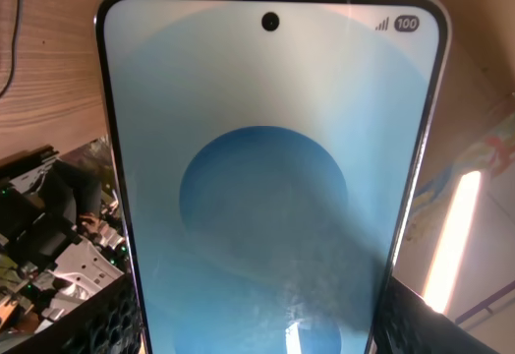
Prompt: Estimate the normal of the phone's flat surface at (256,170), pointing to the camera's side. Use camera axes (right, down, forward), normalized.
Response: x=-0.03, y=0.36, z=-0.93

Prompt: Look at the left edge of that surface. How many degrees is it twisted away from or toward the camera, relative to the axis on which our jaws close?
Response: 1 degree away

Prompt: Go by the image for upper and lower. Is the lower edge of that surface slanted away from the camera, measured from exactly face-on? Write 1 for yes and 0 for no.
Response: 1

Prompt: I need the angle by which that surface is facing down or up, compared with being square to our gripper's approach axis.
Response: 5 degrees up

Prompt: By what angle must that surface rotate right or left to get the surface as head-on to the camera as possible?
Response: turn it 2 degrees right

